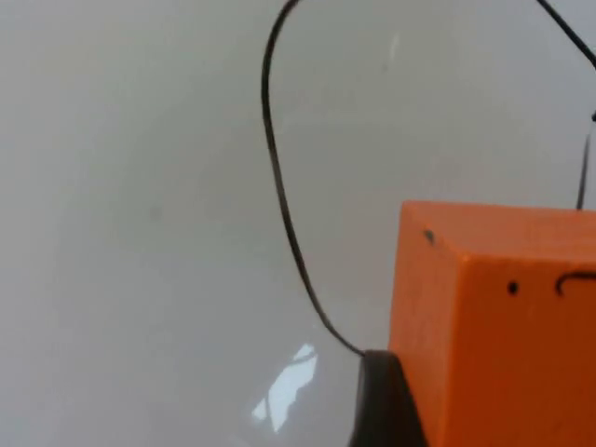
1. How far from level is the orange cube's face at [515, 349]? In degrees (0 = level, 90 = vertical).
8°
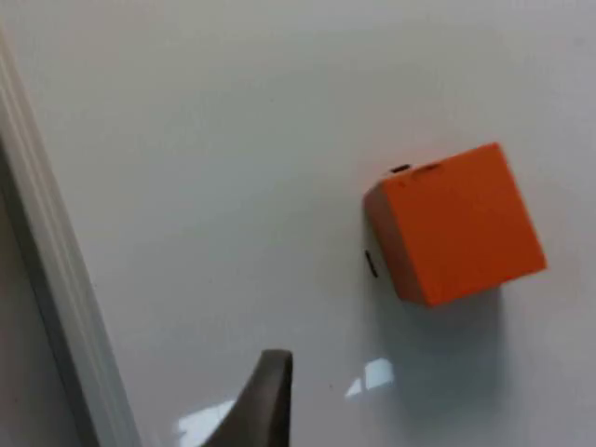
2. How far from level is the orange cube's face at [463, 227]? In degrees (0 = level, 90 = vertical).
3°
